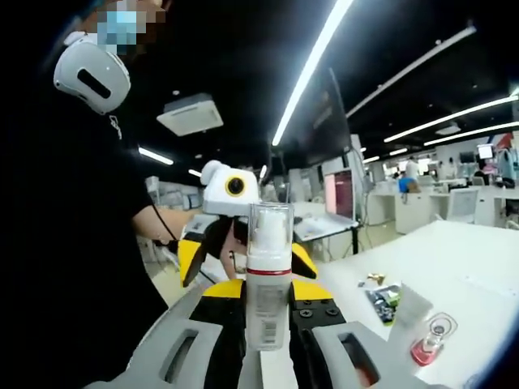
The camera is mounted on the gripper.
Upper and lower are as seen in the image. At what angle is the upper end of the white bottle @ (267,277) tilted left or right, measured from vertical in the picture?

Right by 1 deg.

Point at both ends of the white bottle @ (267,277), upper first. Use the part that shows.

(269,203) and (266,350)

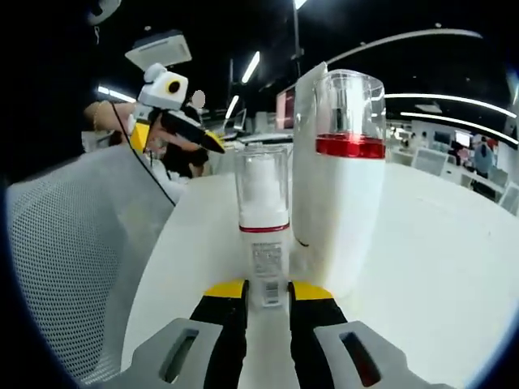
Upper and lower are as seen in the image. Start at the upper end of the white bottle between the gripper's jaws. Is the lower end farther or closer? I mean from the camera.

Farther.

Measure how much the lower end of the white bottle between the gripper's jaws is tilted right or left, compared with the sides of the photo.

Right by 4 deg.

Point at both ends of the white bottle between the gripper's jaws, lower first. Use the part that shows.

(270,306) and (259,146)

